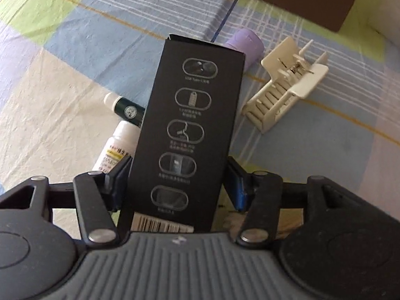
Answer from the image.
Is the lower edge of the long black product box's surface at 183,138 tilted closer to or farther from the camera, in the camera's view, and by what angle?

5° closer

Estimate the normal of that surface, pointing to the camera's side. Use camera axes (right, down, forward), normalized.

x=0.02, y=-0.04, z=-1.00

